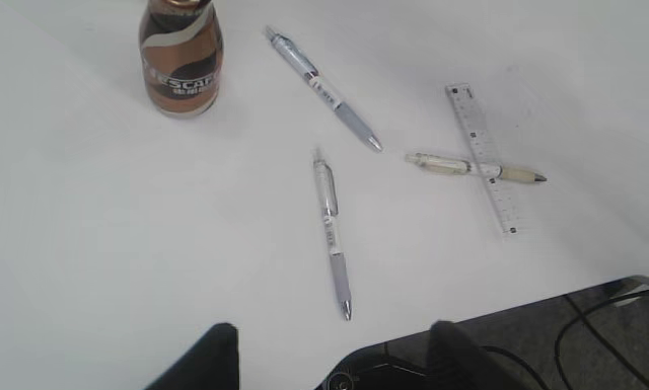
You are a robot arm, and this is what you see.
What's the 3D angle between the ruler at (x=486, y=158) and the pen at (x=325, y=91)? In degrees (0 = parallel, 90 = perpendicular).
28 deg
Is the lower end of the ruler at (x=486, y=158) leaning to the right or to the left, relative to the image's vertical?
Right
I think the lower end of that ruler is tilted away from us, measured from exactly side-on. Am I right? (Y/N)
N
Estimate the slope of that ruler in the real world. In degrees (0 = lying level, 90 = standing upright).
3 deg
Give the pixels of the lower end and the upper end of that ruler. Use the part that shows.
(x=515, y=234) and (x=457, y=81)
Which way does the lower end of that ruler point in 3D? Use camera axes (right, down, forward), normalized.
x=0.29, y=0.93, z=-0.24
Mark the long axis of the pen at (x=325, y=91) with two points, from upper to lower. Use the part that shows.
(x=267, y=26) and (x=380, y=151)
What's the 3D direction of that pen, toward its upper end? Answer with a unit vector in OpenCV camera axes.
x=-0.68, y=-0.73, z=0.02
